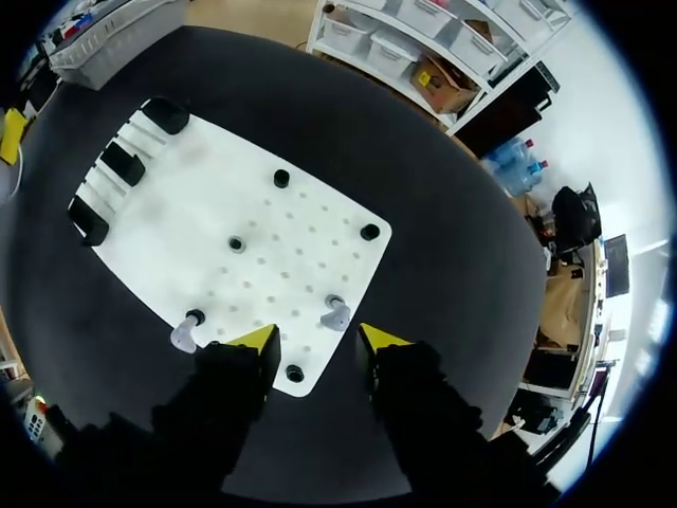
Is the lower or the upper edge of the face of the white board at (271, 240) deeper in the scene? Upper.
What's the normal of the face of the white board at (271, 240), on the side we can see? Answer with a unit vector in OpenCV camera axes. [0.28, -0.14, -0.95]
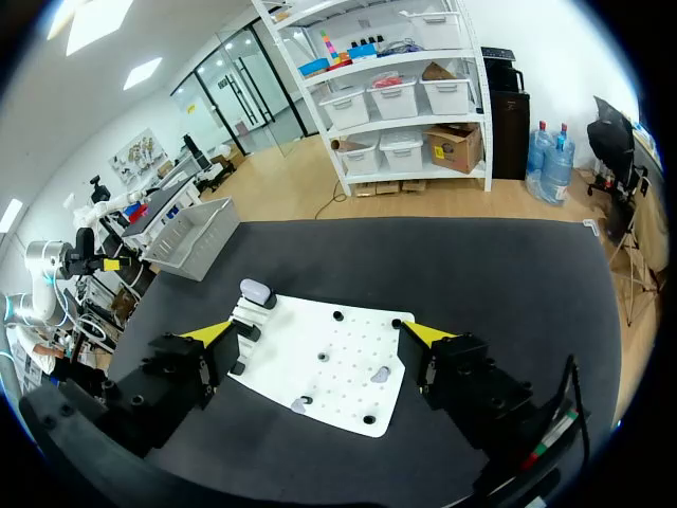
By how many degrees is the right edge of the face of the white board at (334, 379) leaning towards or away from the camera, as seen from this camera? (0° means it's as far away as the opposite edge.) Towards by 19°.
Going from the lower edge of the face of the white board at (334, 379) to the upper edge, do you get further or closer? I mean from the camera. Further.
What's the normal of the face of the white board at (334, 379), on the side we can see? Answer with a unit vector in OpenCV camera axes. [-0.32, -0.63, -0.71]
